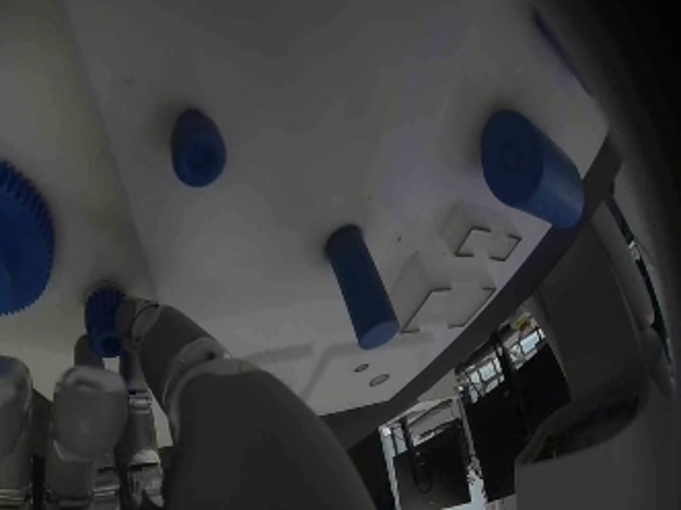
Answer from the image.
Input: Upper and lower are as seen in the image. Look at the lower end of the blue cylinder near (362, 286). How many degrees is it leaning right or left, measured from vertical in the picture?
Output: 22 degrees right.
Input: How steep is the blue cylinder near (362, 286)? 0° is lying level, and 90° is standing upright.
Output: 89 degrees.
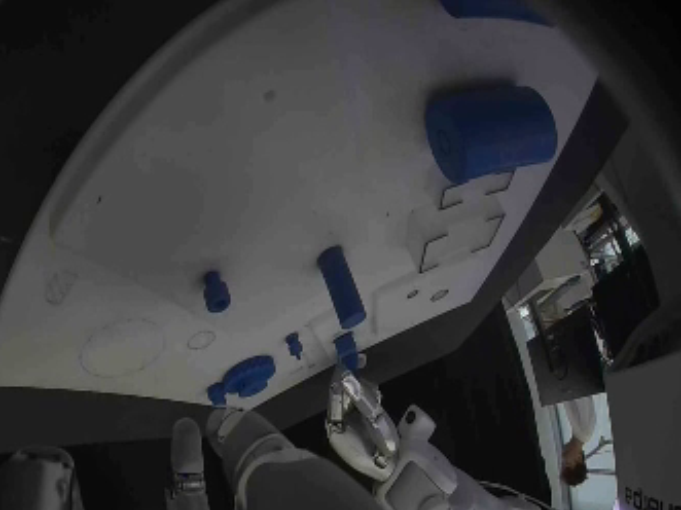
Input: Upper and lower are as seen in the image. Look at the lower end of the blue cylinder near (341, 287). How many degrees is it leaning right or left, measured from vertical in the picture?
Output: 21 degrees right.
